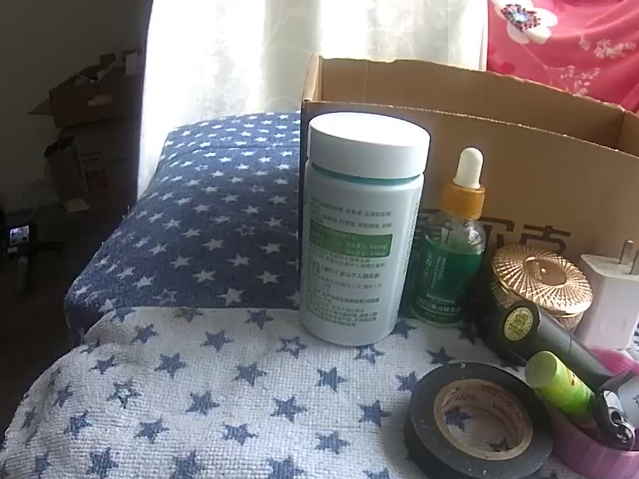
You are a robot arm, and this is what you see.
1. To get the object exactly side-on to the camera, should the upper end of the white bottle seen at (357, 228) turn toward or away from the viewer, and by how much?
turn it 28 degrees away from the viewer
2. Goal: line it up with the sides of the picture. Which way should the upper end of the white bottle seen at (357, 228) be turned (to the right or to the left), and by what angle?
turn it 6 degrees left
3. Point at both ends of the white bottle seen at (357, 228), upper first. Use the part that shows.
(368, 113) and (344, 344)
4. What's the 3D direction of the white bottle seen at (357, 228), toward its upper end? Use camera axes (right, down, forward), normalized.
[0.05, -0.89, -0.46]
